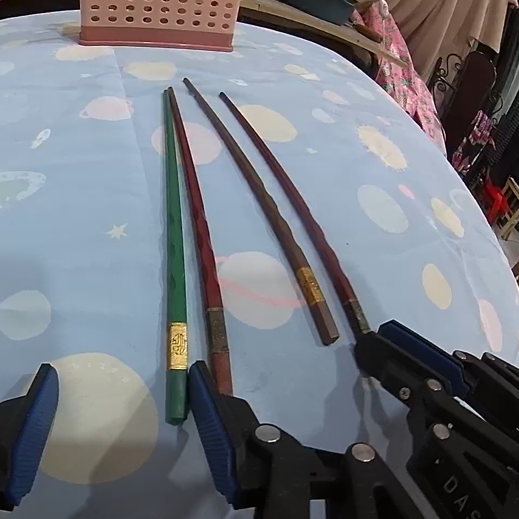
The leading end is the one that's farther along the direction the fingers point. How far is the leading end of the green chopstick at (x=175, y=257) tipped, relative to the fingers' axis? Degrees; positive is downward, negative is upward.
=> -43
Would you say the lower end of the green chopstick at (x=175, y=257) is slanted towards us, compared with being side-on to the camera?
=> yes
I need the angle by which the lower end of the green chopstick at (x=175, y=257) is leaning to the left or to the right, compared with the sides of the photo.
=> 2 degrees to the right
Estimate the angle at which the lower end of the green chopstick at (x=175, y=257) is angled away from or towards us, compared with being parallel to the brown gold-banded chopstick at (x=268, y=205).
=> 4 degrees towards us
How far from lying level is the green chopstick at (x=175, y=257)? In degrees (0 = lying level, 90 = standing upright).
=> 0 degrees
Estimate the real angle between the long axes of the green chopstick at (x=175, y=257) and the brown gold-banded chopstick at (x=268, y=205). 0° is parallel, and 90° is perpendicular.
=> 14 degrees
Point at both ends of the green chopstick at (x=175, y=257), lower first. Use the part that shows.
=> (x=175, y=424) and (x=165, y=90)
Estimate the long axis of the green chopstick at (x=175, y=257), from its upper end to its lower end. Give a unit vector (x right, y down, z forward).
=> x=0.16, y=0.82, z=-0.56
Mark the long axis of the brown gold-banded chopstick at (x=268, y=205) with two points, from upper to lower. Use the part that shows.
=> (x=184, y=78) and (x=332, y=343)
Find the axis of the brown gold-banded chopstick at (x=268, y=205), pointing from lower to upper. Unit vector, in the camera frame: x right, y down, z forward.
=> x=-0.37, y=-0.81, z=0.45
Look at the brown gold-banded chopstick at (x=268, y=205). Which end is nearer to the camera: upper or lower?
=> the lower end
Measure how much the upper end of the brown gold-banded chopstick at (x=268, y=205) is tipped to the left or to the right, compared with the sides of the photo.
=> 29 degrees to the left
